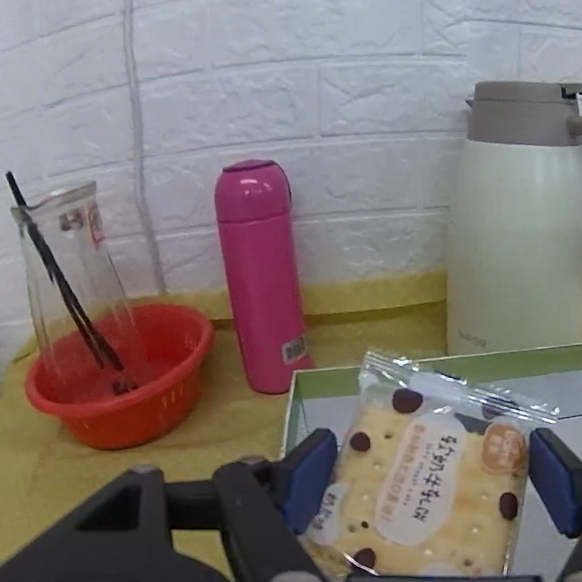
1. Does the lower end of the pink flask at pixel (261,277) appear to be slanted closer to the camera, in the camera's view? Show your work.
Ends: lower (283,393); upper (245,161)
Axis, upper to lower (right, down, forward): [0.15, 0.94, 0.32]
Result: no
